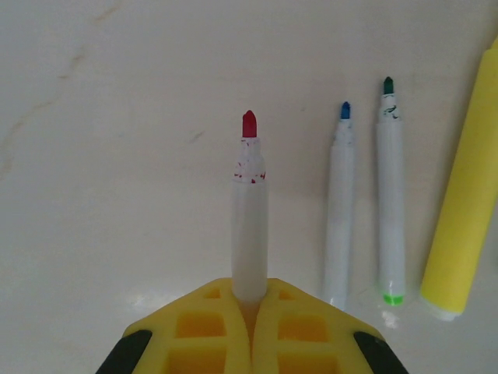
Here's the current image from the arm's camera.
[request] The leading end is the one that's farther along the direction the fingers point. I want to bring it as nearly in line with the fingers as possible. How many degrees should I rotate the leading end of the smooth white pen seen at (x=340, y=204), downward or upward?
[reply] Turn it down by 75°.
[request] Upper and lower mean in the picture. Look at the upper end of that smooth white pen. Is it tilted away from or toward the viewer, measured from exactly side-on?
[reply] Toward.
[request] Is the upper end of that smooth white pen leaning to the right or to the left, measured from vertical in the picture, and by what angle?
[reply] Right by 3°.
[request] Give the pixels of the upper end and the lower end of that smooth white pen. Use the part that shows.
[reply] (x=345, y=102) and (x=334, y=308)
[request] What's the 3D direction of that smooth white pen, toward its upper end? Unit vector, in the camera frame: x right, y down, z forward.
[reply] [-0.01, -0.98, -0.20]
